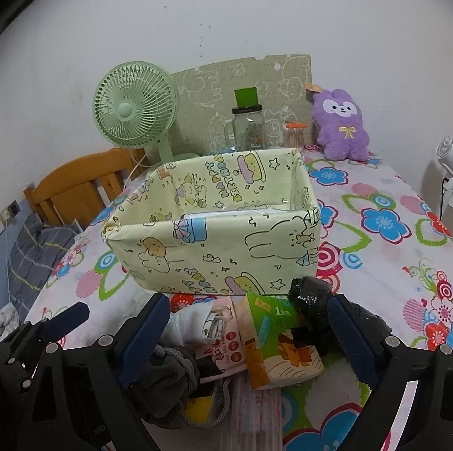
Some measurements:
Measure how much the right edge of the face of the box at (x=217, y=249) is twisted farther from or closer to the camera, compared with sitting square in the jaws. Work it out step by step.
Normal (right, down, forward): x=-0.14, y=0.61, z=-0.78
Line between the fingertips: x=0.99, y=0.00, z=-0.10
Result: Closer by 3 degrees
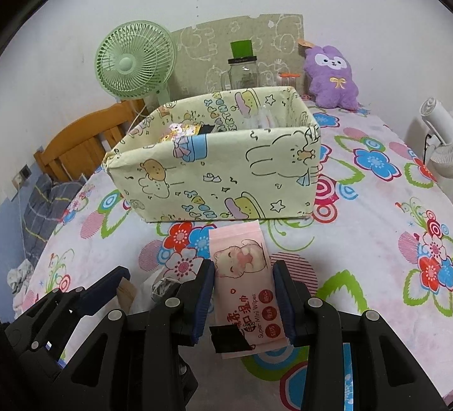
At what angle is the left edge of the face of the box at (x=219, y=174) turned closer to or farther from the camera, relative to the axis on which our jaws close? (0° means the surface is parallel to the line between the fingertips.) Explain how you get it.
Normal (right, down, forward): x=-0.11, y=0.73, z=-0.68
Line between the fingertips: x=1.00, y=0.00, z=-0.08
Result: Farther by 3 degrees
